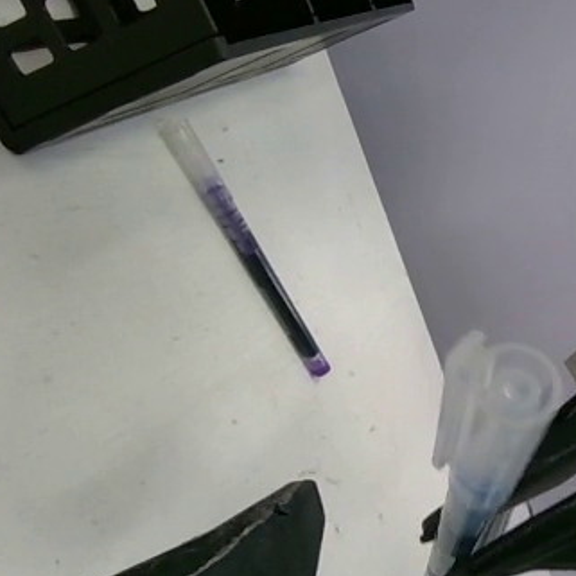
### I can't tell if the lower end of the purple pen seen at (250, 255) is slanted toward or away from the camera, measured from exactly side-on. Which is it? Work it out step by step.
Ends: lower (322, 375); upper (169, 119)
Axis, upper to lower (right, down, forward): (0.47, 0.83, 0.30)
Result: Away from the camera

